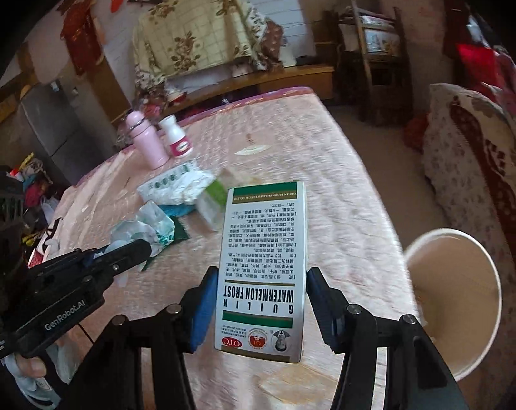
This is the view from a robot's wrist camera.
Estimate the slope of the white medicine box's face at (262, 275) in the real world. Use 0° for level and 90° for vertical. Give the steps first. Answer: Normal (right, down, forward): x=-0.30, y=-0.39, z=-0.87
Up: x=-0.27, y=-0.66, z=-0.70
Result: 18 degrees
